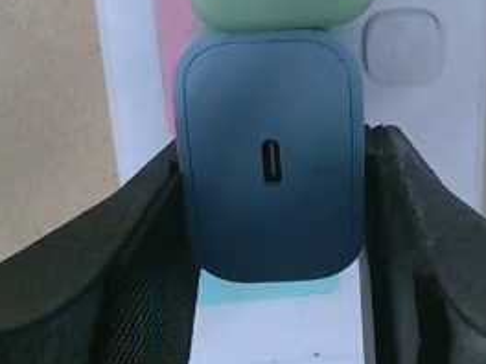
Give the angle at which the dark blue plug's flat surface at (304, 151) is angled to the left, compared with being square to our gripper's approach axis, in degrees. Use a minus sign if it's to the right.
-2
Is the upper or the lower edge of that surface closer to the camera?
Upper
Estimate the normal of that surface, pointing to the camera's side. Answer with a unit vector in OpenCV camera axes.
(-0.07, 0.44, -0.89)
